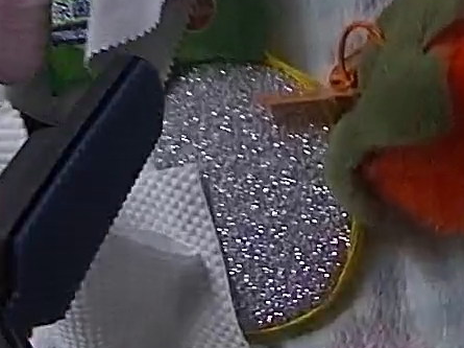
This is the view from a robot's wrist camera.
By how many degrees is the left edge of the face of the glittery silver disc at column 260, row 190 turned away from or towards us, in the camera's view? 30° away
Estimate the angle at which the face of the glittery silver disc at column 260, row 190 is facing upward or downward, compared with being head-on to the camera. 2° down
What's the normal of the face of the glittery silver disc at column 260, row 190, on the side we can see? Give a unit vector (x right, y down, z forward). (-0.53, 0.00, -0.85)
